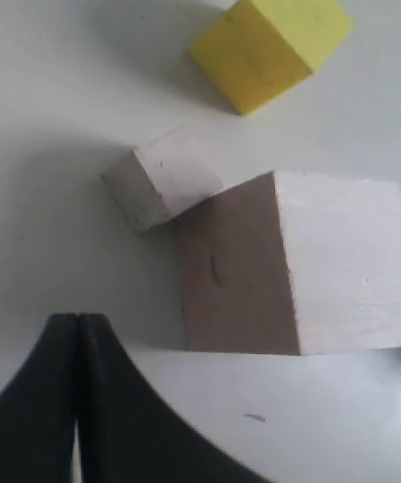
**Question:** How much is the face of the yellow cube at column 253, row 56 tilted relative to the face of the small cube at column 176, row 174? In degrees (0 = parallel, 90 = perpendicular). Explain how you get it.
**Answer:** Normal (right, down, forward): [-0.53, 0.67, -0.53]
Other normal: [0.60, -0.22, -0.77]
Result: 86°

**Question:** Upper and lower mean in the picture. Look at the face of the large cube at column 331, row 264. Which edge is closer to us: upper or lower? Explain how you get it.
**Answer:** Normal (right, down, forward): [0.57, -0.25, -0.78]
Result: lower

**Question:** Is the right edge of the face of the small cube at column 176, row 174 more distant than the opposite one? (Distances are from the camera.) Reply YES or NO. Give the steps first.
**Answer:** Normal (right, down, forward): [0.60, -0.22, -0.77]
Result: YES

